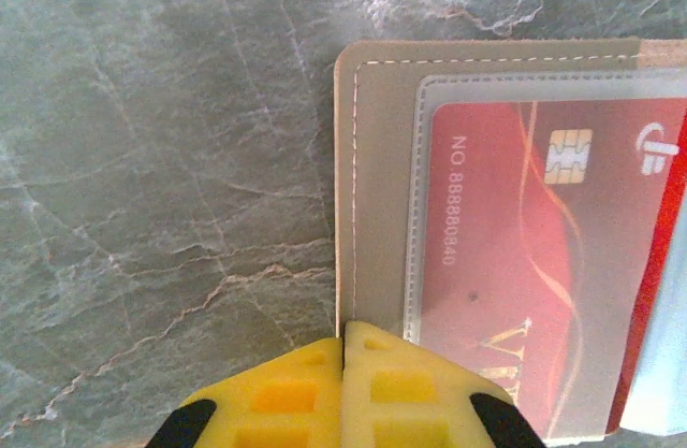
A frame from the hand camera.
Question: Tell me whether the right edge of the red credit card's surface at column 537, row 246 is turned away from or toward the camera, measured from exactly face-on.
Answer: Away.

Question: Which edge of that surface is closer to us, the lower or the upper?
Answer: Upper.

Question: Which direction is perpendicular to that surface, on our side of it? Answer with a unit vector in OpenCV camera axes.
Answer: x=0.09, y=0.40, z=-0.91

